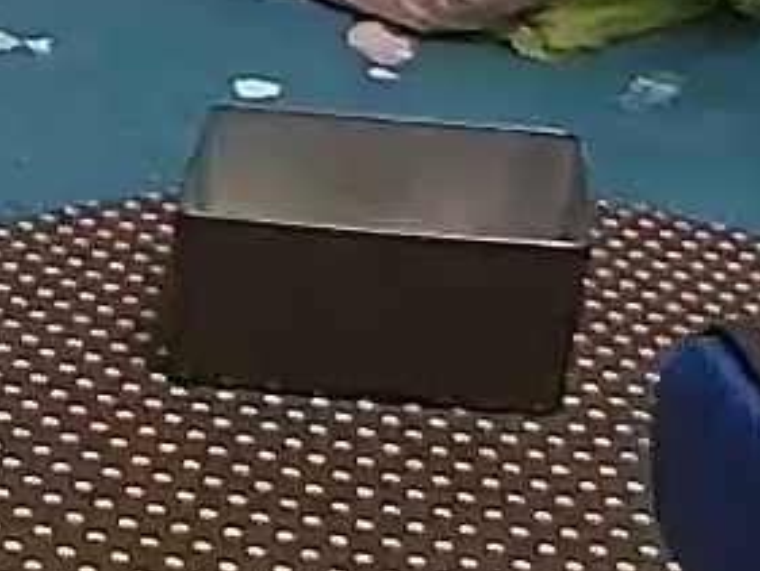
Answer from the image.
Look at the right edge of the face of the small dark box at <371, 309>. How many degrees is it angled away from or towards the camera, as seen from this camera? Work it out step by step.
Normal (right, down, forward): x=-0.04, y=0.49, z=-0.87
Result: towards by 3°
